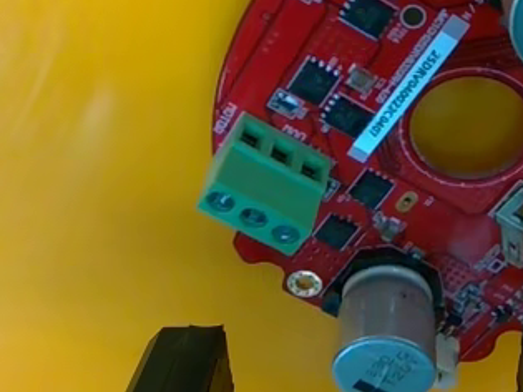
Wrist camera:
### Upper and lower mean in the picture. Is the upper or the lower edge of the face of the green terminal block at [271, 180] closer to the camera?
the lower edge

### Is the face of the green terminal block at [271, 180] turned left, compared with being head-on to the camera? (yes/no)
no

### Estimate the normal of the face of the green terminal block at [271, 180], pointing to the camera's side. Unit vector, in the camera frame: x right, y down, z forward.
(0.42, -0.47, -0.78)

